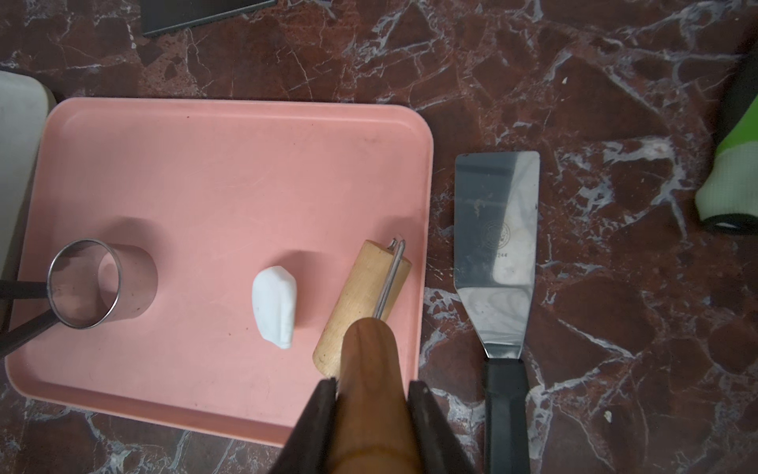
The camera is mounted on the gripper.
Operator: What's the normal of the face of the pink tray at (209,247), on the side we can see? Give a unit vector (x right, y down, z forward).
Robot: [-0.08, -0.08, -0.99]
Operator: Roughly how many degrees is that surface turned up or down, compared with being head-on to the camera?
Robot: 3 degrees up
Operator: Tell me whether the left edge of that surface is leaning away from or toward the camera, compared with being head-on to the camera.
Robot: Away from the camera
